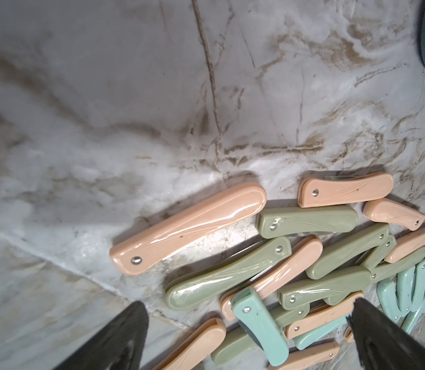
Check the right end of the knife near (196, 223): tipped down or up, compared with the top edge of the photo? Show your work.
Ends: right (264, 189); left (113, 264)
Result: up
